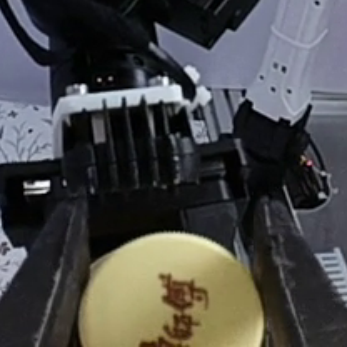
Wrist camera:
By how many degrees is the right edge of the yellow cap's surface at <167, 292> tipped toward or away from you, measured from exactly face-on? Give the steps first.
Normal (right, down, forward): x=0.10, y=-0.39, z=-0.91
Result: Away by 5 degrees
